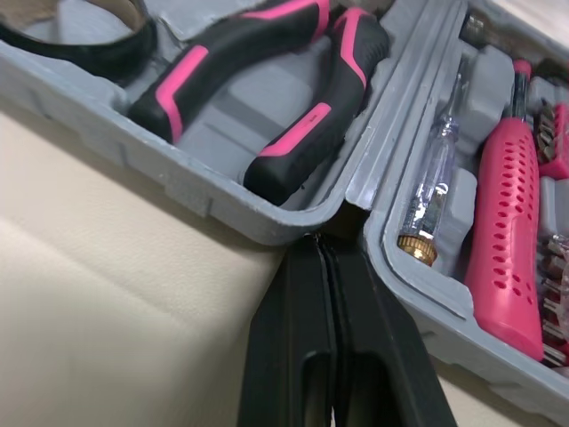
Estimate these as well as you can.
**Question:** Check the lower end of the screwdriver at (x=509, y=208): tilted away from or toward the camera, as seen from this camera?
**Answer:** Toward.

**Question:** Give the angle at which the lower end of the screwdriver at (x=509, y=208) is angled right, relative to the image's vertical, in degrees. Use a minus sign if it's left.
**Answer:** -4

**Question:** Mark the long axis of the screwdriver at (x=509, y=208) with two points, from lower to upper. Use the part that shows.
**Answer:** (x=498, y=352) and (x=519, y=60)

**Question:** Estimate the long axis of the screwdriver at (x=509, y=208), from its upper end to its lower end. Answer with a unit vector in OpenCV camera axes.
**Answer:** [-0.43, 0.68, -0.60]

